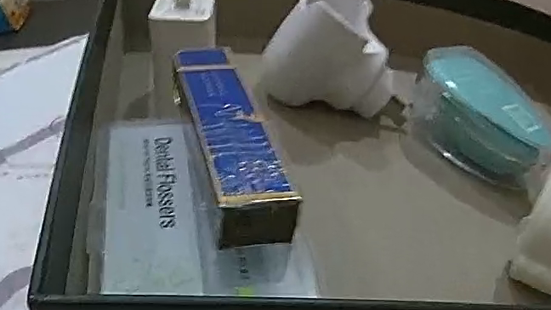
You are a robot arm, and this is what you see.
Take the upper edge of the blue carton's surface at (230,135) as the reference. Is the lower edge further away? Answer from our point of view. No
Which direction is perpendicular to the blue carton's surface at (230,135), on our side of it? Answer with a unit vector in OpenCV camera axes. [0.11, -0.78, -0.61]
